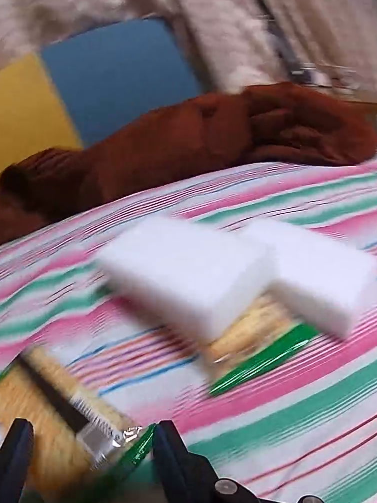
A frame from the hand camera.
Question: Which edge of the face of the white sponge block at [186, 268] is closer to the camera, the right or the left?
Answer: the right edge

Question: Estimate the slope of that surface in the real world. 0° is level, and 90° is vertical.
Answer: 4°

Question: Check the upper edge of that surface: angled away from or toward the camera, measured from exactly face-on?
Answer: away from the camera

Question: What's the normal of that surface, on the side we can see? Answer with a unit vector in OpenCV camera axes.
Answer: x=-0.24, y=-0.79, z=-0.57

